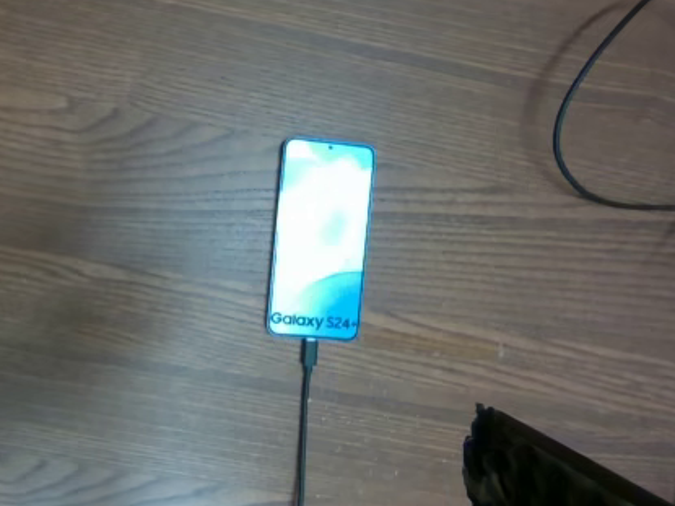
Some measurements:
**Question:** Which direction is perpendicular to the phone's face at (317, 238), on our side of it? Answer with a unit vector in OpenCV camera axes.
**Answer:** (0.32, 0.02, -0.95)

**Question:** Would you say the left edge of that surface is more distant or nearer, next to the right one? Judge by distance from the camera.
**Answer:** nearer

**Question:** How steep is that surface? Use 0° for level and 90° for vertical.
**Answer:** 2 deg

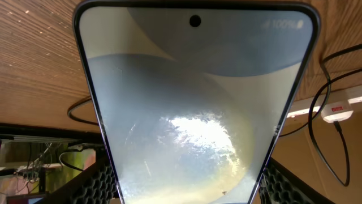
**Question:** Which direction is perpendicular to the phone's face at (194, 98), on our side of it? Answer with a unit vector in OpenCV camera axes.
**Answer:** (-0.03, 0.50, -0.87)

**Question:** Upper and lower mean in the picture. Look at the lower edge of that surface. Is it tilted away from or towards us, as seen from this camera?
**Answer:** away

